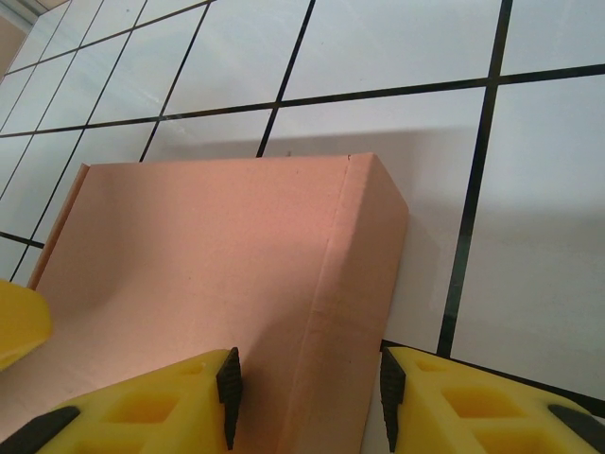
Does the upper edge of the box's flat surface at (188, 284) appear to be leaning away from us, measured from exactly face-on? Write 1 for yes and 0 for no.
1
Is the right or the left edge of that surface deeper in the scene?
Left
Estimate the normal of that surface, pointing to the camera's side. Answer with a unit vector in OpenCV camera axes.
x=-0.50, y=-0.35, z=-0.79
